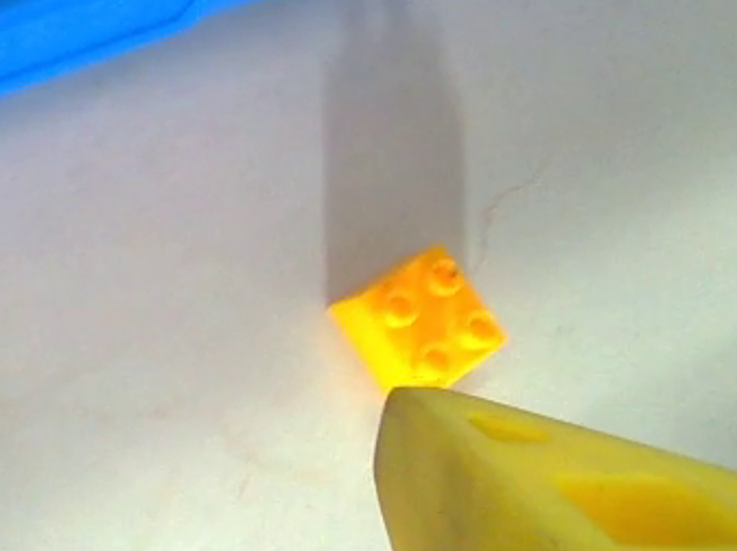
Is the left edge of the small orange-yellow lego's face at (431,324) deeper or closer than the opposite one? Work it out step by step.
Normal (right, down, forward): [0.44, -0.17, -0.88]
Result: closer

